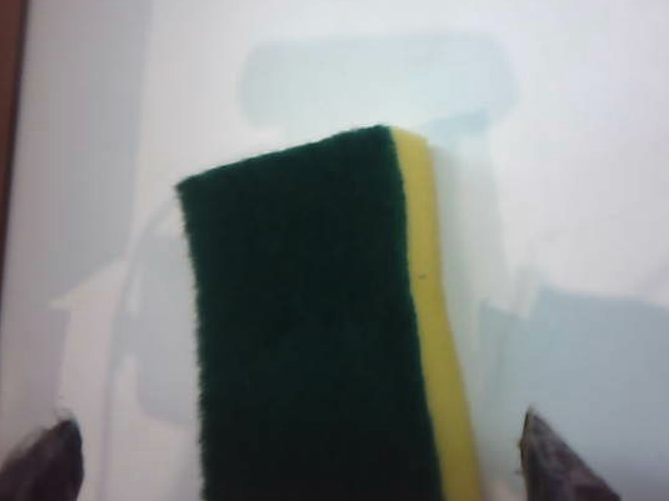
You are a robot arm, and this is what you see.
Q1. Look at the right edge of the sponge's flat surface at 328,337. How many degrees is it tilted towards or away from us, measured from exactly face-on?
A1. towards by 30 deg

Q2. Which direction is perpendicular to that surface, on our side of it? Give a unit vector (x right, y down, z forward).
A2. [-0.49, 0.01, -0.87]

